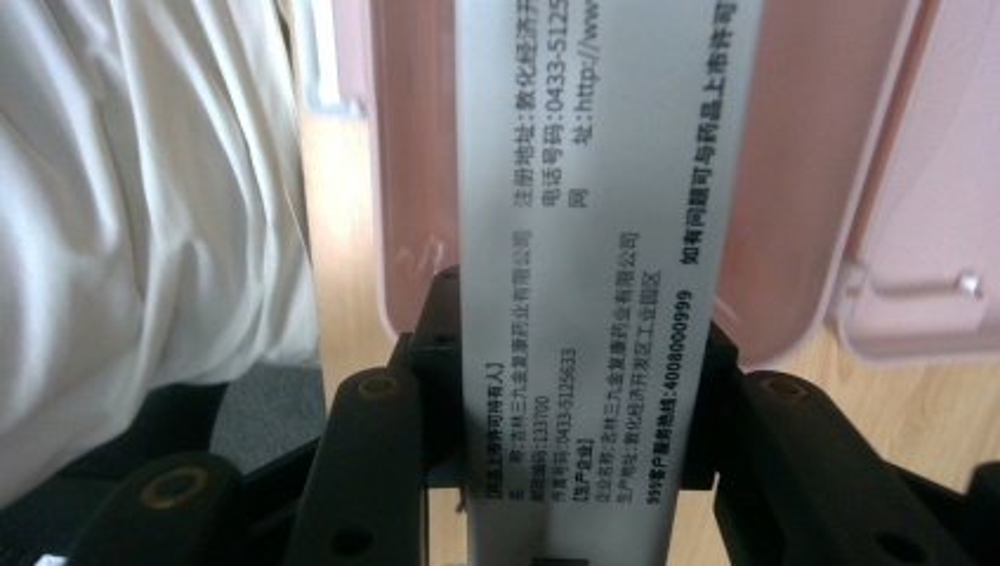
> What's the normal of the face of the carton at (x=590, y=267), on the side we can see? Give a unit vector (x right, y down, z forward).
(-0.05, 0.37, -0.93)
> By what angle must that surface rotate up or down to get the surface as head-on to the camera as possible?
turn it 20° up
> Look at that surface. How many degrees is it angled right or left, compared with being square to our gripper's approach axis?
3° left
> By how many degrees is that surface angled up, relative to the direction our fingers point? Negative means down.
-4
